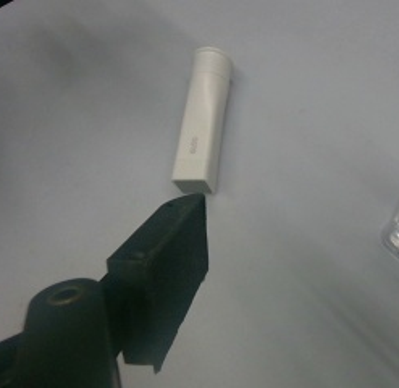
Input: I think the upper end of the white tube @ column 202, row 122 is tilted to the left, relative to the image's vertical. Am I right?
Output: nope
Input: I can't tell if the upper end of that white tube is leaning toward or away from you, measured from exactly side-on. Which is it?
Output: away
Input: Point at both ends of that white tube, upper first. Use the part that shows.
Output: column 215, row 48 and column 191, row 192
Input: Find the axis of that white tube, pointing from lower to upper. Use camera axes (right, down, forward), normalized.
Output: x=0.14, y=-0.91, z=0.39
